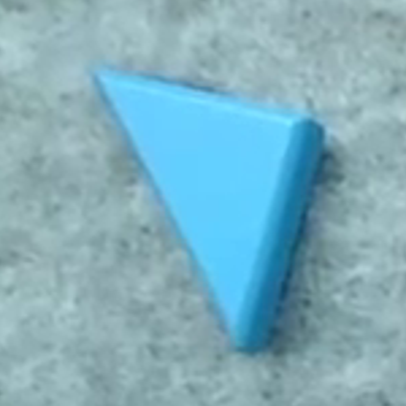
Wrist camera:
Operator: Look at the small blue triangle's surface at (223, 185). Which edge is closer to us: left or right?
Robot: Right
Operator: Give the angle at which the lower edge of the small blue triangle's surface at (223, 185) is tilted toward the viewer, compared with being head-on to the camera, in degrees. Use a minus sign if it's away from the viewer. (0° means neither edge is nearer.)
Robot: 12
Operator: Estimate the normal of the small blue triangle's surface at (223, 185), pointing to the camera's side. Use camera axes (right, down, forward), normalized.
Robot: x=-0.47, y=-0.17, z=-0.87
